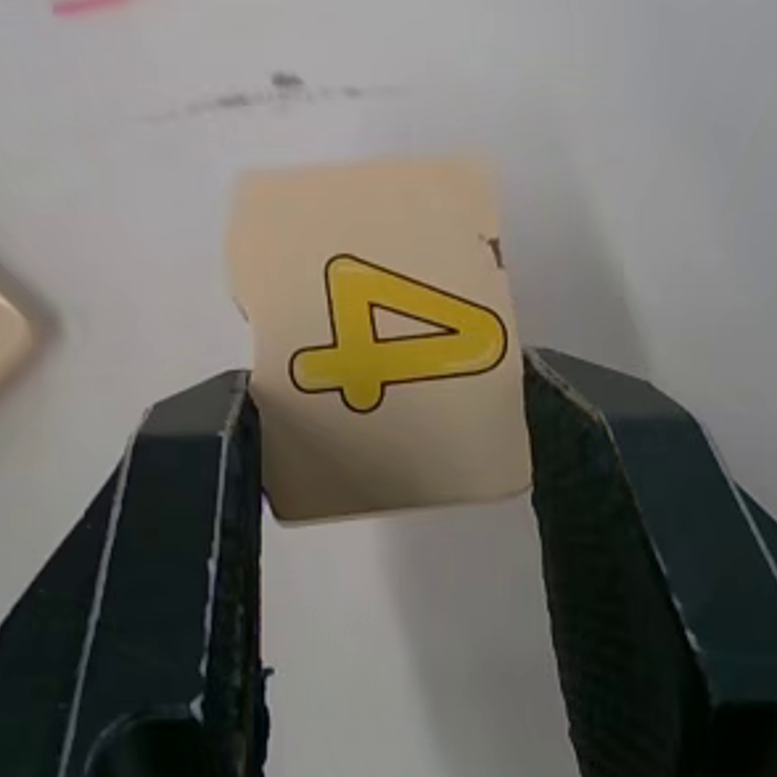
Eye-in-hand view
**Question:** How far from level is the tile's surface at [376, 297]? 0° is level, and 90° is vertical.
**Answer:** 2°

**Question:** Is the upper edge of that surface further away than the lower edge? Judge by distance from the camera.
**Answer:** yes

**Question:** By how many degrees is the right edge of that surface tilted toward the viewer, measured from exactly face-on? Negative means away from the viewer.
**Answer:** -6

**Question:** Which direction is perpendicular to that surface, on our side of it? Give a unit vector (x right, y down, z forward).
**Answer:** x=0.10, y=-0.30, z=-0.95

